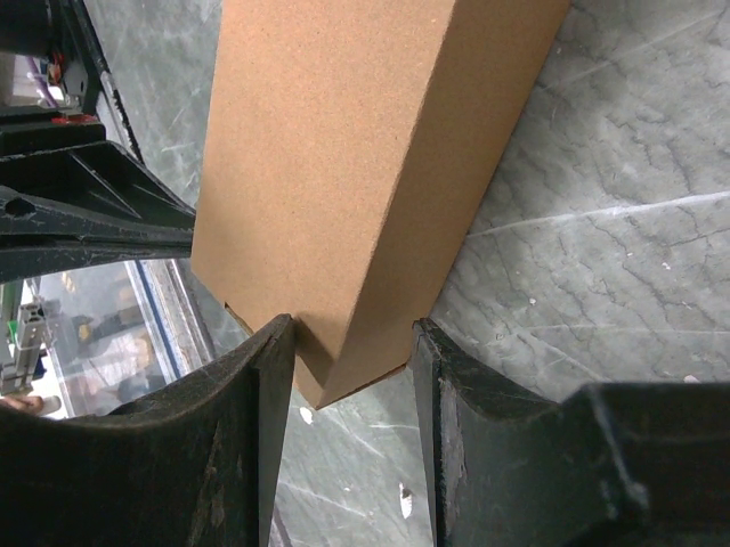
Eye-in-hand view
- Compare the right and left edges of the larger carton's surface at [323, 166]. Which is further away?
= the left edge
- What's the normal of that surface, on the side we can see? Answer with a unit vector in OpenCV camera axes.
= [-0.68, 0.17, -0.71]
